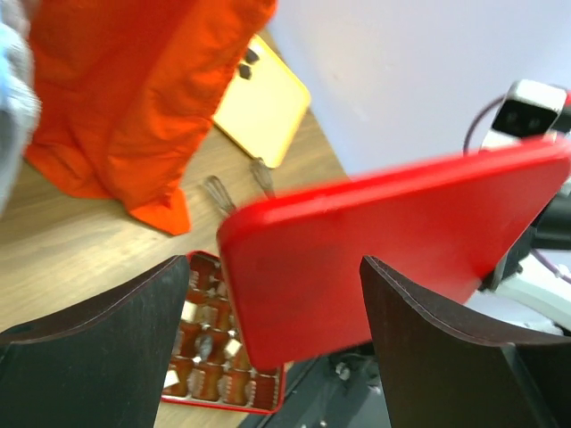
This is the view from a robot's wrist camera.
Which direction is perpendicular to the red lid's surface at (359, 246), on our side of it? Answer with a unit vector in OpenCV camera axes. x=0.27, y=0.72, z=-0.64
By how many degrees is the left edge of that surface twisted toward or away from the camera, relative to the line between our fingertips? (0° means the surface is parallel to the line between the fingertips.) 16 degrees toward
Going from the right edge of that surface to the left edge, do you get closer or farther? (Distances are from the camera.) closer
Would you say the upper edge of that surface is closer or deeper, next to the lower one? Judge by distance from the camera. closer
